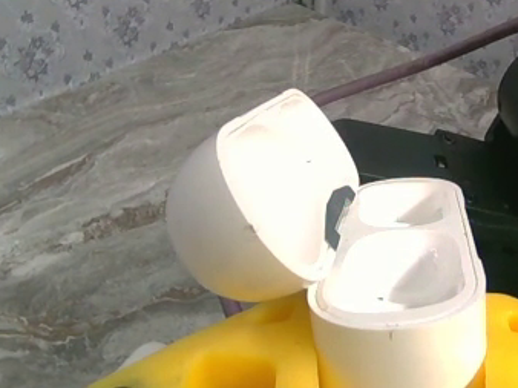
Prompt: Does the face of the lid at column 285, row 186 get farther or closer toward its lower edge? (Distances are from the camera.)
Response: Closer

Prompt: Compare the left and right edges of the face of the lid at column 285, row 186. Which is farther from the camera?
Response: The right edge

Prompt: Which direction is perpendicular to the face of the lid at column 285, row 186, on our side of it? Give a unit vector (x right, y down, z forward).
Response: (0.78, -0.48, -0.41)

